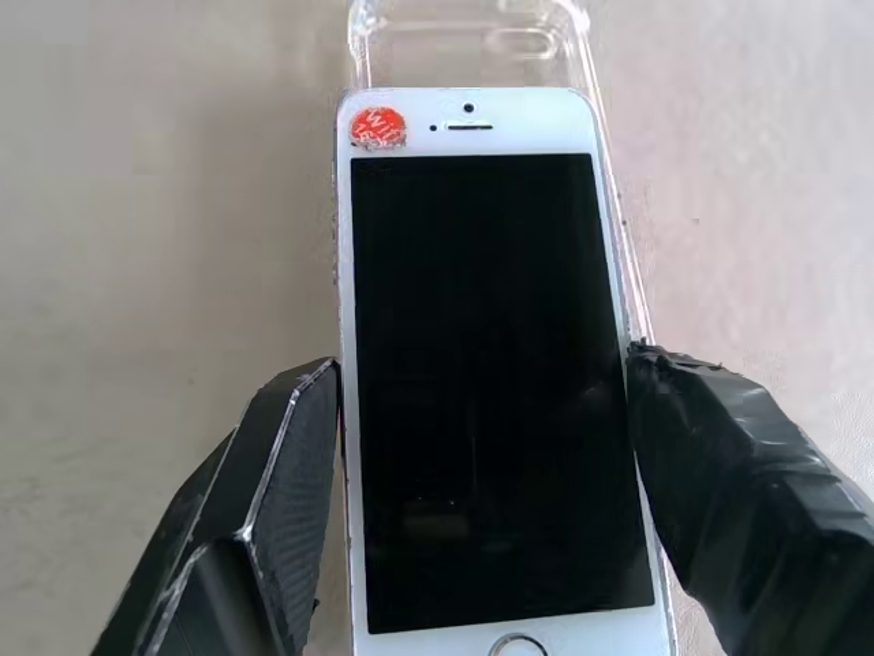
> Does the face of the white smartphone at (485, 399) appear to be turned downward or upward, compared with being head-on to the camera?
Up.
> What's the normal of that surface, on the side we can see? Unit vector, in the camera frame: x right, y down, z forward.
[0.06, -0.27, -0.96]
